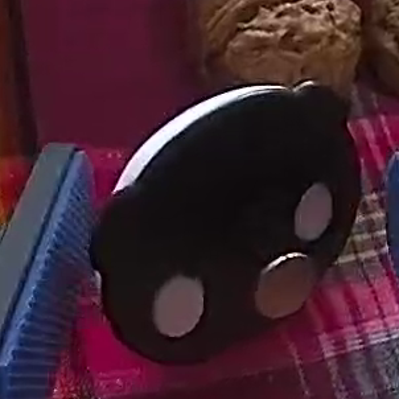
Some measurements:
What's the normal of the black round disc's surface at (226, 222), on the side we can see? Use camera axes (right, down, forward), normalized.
x=0.47, y=0.39, z=-0.79
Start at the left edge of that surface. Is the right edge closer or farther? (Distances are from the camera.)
farther
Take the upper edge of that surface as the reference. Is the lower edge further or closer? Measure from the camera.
further
